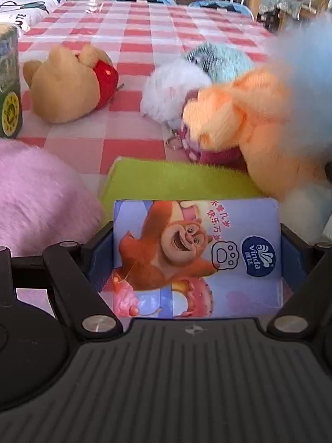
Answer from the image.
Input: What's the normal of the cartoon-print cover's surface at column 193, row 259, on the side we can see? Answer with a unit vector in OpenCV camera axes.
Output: [-0.10, -0.24, -0.97]
